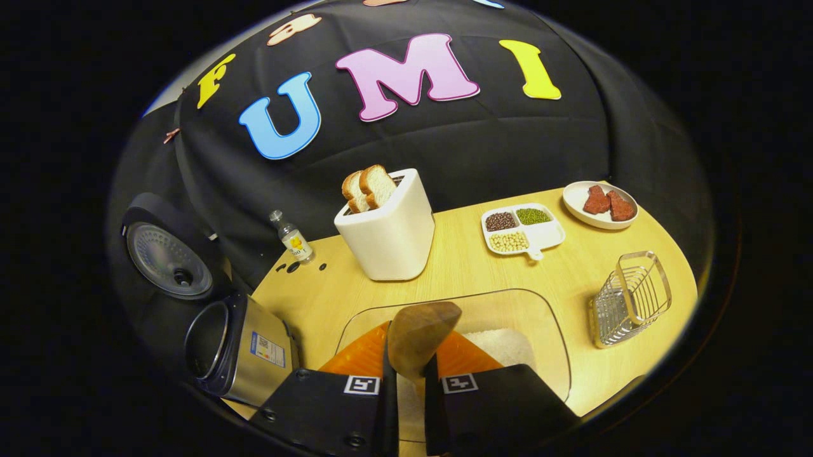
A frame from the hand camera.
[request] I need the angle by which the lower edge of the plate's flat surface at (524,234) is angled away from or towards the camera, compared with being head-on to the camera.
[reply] 51° towards the camera
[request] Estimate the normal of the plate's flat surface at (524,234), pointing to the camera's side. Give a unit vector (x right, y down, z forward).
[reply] (-0.34, -0.79, -0.51)
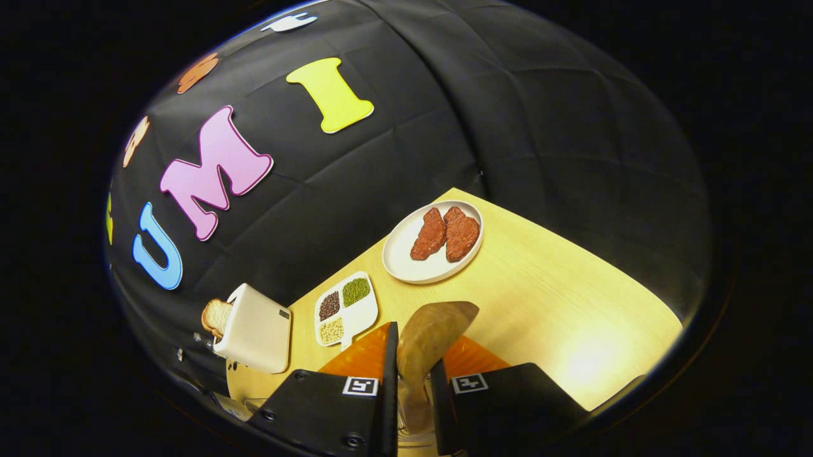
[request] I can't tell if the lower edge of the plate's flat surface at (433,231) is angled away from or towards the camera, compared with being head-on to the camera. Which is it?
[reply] Towards the camera
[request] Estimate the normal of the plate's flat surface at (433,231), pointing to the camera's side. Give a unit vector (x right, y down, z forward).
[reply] (-0.61, -0.61, -0.50)
